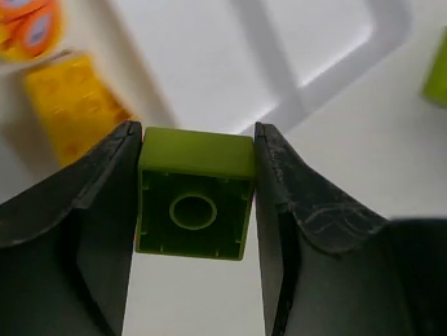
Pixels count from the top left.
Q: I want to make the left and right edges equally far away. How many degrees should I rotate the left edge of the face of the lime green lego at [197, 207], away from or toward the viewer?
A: 0 degrees
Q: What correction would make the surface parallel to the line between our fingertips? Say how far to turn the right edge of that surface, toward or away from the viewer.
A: Turn it 2 degrees toward the viewer
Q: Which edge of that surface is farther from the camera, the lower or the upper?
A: Lower
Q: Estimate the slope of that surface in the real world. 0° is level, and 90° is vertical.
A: 33 degrees
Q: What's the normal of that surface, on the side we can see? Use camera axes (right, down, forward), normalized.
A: [0.04, 0.63, -0.78]
